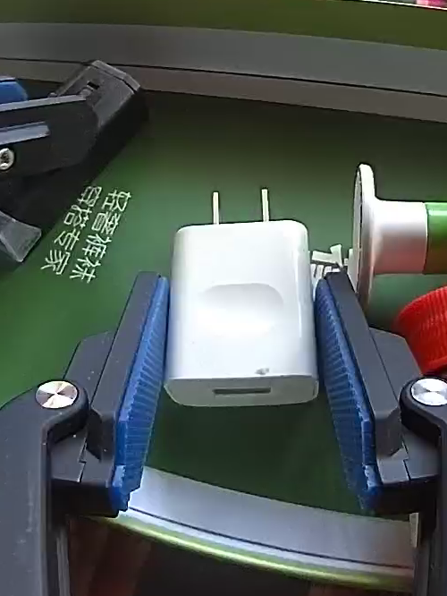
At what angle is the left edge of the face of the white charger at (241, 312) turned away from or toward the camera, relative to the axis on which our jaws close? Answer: 4 degrees away from the camera
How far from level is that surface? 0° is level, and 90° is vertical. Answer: 2 degrees
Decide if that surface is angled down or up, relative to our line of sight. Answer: up
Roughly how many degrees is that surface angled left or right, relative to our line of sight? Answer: 4 degrees left
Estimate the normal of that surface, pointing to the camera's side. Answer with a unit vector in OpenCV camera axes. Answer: [-0.09, -0.44, -0.90]
